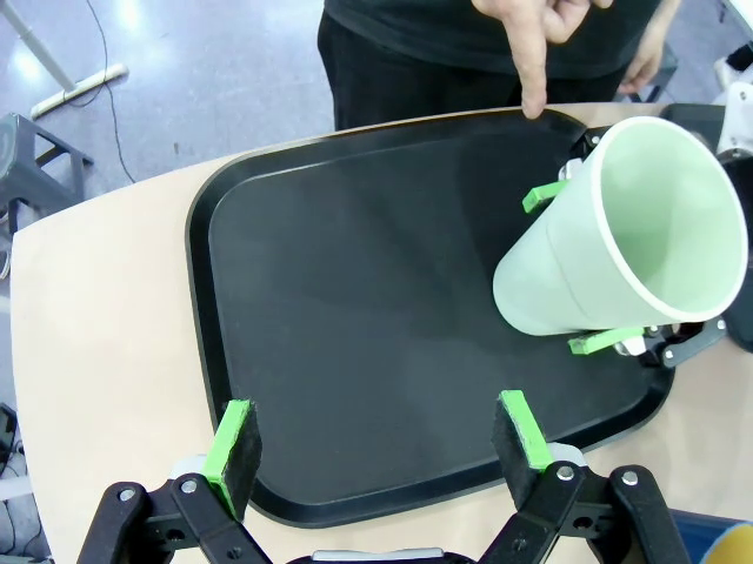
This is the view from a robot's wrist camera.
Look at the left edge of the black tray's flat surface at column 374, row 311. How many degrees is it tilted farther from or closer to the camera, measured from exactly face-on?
2° closer to the camera
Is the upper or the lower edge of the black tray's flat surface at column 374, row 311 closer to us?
The lower edge
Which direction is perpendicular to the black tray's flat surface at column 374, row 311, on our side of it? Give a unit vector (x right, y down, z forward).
[0.04, -0.24, -0.97]
